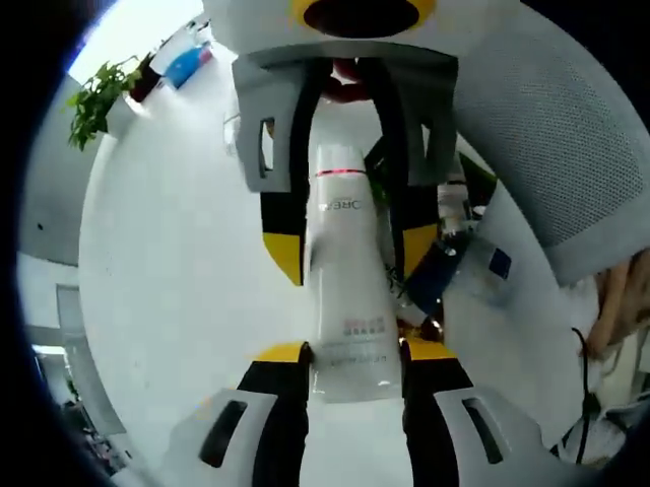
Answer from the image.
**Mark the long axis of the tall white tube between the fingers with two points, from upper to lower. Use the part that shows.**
337,144 and 360,400

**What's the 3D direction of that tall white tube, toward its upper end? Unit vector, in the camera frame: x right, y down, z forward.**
x=-0.05, y=-0.92, z=0.39

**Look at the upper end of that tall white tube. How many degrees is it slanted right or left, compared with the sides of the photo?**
5 degrees left

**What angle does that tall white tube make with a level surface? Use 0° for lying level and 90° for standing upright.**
12 degrees

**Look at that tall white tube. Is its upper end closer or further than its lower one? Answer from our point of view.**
further

